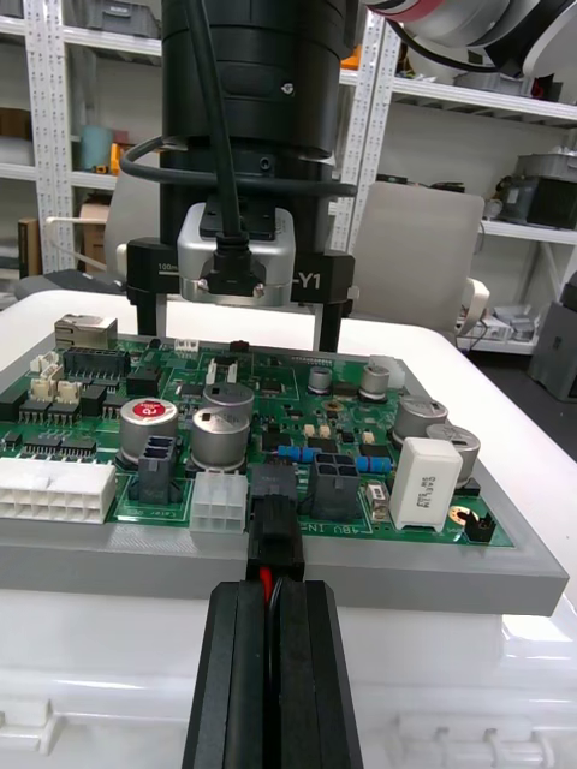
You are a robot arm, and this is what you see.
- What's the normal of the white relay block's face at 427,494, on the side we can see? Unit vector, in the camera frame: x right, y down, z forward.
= (0.04, 0.31, -0.95)
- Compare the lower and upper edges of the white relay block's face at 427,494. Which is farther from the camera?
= Lower
